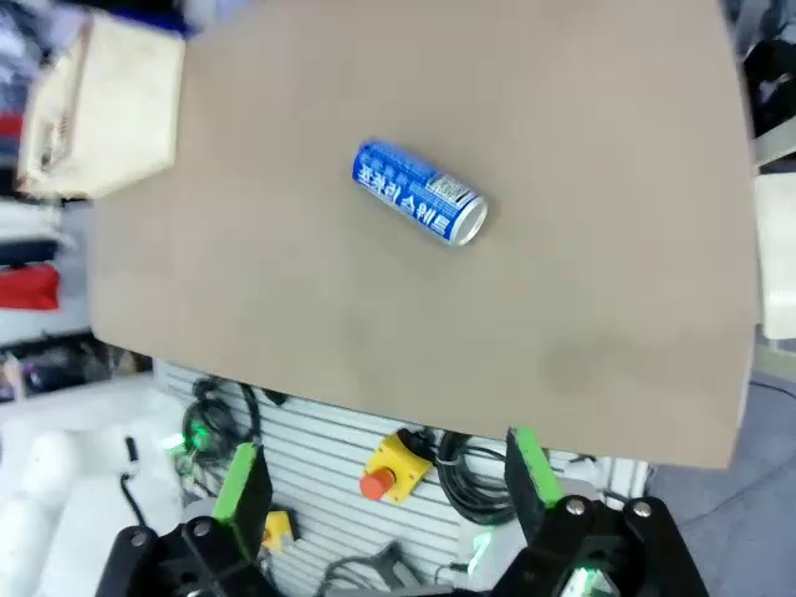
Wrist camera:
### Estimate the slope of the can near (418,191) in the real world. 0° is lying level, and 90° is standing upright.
1 deg

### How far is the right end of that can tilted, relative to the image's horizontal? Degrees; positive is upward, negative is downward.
-32

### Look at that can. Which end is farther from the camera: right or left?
The left end

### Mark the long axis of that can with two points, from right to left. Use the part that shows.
(479,229) and (356,154)

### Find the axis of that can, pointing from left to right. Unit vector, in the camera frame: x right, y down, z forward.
(0.73, 0.57, -0.37)

